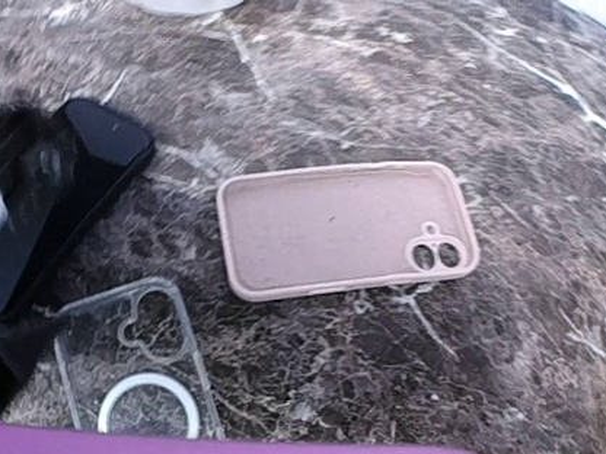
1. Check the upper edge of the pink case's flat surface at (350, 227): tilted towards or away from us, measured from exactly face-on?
away
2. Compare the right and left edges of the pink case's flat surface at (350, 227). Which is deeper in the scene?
right
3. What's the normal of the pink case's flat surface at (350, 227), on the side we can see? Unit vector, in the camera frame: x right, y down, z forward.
(0.14, -0.41, -0.90)
